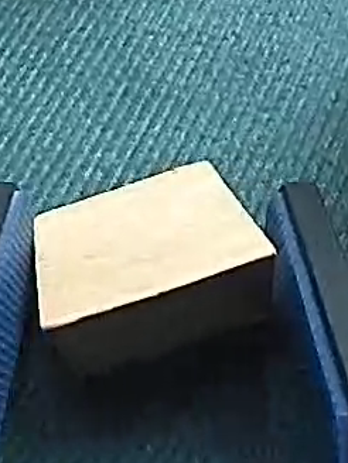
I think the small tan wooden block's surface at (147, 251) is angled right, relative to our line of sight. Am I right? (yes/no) No.
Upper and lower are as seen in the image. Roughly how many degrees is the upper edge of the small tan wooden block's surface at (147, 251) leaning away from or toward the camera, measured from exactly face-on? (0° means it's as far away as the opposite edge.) Away by 43 degrees.
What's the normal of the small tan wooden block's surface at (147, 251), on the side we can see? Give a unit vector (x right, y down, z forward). x=-0.17, y=-0.69, z=-0.71
